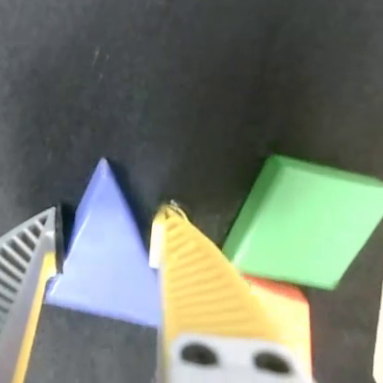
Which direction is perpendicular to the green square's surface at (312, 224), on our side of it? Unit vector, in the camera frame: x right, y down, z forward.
(0.22, 0.52, -0.82)
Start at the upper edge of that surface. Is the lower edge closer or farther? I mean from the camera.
farther
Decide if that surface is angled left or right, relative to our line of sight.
right
